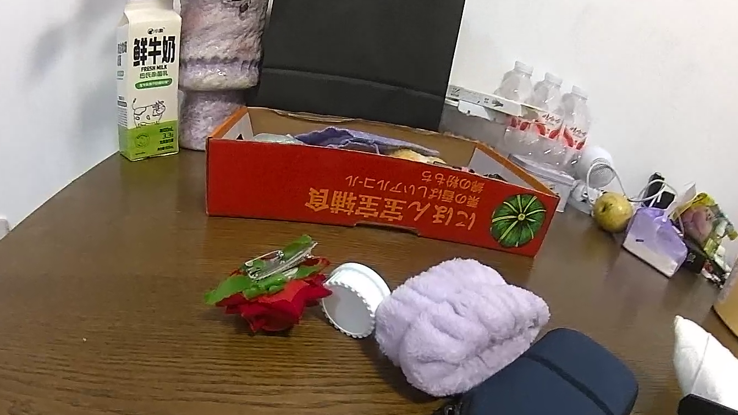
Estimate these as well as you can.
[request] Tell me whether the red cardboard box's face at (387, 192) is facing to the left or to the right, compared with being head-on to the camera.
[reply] to the right
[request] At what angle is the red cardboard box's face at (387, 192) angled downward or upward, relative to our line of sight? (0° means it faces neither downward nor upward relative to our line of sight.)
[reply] 22 deg downward
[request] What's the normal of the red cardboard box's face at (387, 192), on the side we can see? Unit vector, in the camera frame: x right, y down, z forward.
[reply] (0.12, 0.40, -0.91)
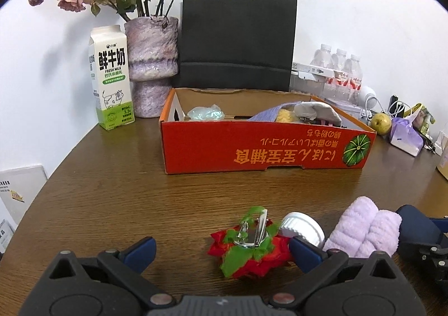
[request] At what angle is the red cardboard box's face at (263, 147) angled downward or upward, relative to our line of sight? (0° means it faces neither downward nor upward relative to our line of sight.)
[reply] 31 deg downward
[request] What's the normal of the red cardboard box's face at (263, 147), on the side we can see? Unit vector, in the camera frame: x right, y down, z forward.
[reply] (0.15, 0.53, -0.84)
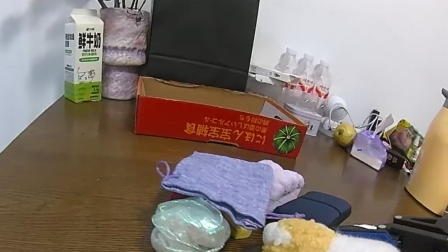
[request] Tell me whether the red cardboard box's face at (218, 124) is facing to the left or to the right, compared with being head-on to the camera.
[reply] to the right
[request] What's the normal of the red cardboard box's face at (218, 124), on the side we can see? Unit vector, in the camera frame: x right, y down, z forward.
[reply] (0.22, 0.36, -0.91)
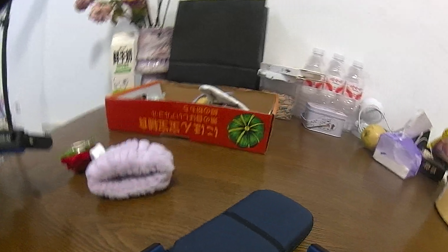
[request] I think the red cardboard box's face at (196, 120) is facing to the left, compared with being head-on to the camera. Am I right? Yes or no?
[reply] yes
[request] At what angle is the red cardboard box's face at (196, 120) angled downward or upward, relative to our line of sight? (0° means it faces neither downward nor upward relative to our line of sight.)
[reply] 20 deg downward
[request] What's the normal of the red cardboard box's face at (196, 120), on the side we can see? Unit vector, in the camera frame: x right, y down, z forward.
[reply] (-0.25, 0.33, -0.91)
